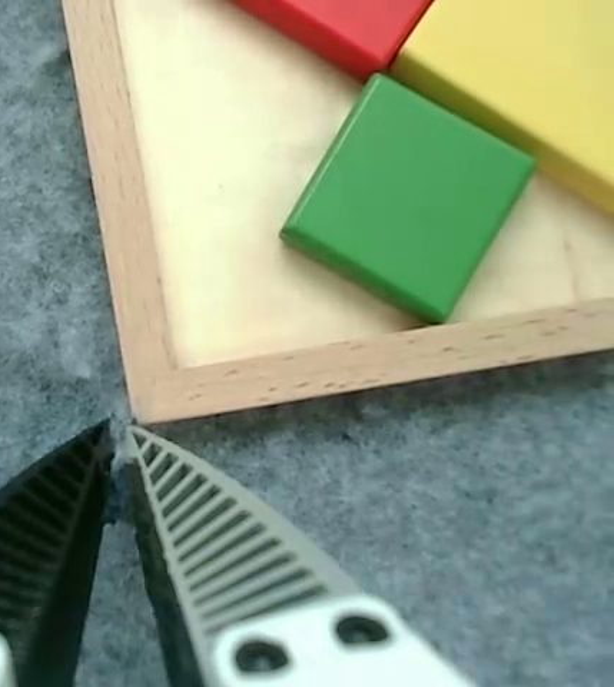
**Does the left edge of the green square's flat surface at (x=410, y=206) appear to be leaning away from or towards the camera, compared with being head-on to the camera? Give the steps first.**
Normal (right, down, forward): [0.17, -0.06, -0.98]
Result: towards

